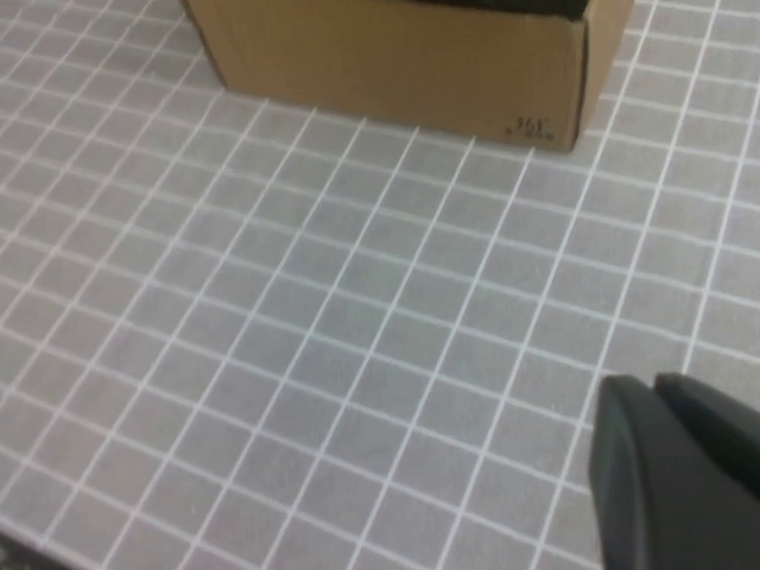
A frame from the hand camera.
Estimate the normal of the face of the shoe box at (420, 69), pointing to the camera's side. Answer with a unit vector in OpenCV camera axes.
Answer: (-0.37, 0.84, -0.39)
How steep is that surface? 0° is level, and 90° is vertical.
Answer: 87°
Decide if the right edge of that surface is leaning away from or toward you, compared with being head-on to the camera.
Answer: toward me
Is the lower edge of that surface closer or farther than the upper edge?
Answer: farther
